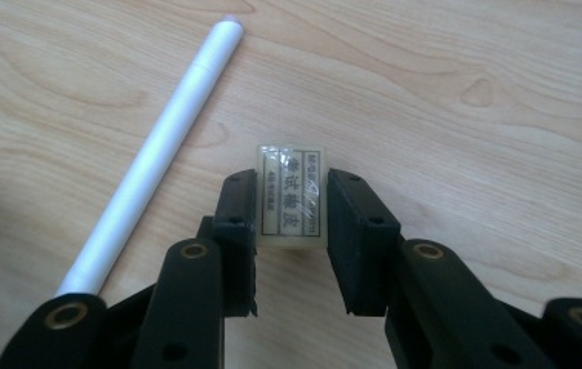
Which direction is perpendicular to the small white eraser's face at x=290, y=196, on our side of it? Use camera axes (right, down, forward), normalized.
(0.09, -0.22, -0.97)
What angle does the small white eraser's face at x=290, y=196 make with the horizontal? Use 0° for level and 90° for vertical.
4 degrees
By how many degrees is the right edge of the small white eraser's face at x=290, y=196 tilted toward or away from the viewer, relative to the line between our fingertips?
1 degree toward
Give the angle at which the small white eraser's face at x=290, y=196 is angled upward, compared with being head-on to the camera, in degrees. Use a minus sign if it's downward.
11
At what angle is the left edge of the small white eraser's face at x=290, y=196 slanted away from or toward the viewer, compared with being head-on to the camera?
5 degrees toward
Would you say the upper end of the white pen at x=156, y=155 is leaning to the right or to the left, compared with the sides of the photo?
right
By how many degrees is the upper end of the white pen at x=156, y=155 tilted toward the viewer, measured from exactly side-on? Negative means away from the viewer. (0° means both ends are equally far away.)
-11
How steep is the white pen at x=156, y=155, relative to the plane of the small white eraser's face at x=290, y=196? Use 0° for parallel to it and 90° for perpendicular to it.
1 degree
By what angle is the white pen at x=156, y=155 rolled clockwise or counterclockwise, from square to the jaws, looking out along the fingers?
29 degrees CW
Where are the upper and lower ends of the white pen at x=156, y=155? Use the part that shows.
x=235, y=18 and x=72, y=301
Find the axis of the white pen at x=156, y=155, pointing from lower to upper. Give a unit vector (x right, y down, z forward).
(0.40, -0.88, 0.26)
